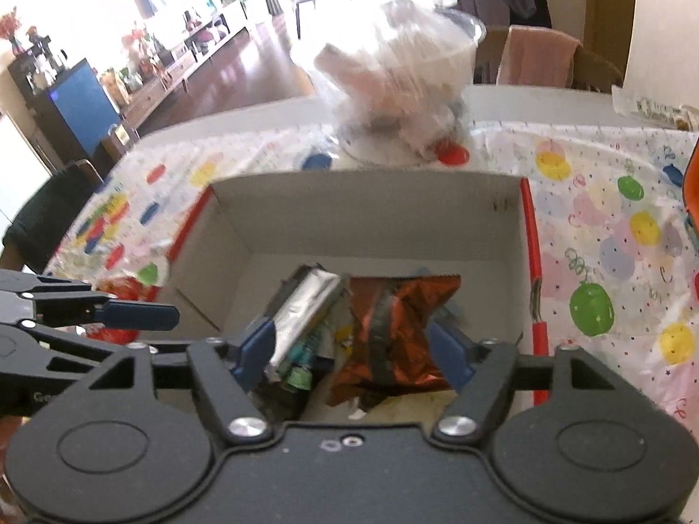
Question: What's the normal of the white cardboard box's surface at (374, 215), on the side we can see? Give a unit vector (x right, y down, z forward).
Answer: x=-0.23, y=0.77, z=-0.60

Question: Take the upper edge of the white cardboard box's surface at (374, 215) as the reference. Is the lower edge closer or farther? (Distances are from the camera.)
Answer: Farther.

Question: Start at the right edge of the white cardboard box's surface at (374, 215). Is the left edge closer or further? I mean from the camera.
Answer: Further.

